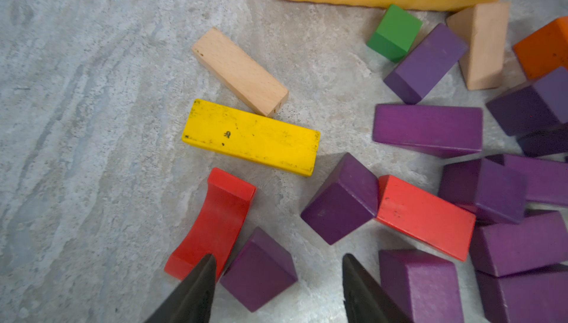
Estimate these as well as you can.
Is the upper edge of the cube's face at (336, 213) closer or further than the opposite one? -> closer
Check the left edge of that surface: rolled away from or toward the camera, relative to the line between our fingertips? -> away from the camera
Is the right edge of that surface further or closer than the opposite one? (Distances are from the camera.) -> closer
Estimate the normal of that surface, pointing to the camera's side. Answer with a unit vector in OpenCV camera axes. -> [-0.43, 0.45, -0.79]
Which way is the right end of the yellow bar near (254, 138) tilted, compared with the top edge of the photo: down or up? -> down
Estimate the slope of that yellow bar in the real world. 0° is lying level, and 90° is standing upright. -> 0°
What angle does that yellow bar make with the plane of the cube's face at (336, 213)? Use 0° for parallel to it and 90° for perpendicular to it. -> 18°
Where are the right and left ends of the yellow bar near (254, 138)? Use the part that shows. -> (316, 155) and (186, 119)
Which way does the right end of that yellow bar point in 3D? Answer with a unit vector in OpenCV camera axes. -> [0.97, 0.25, 0.02]
